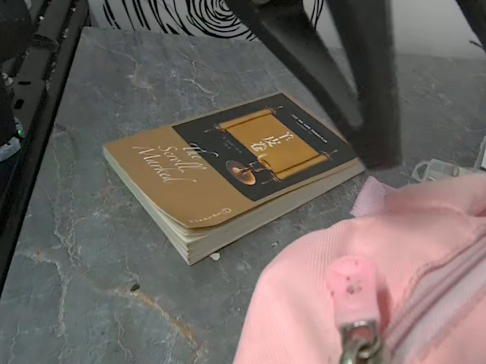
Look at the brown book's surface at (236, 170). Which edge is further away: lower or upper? the upper edge
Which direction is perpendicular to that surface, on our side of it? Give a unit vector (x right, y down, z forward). x=0.06, y=-0.78, z=-0.62
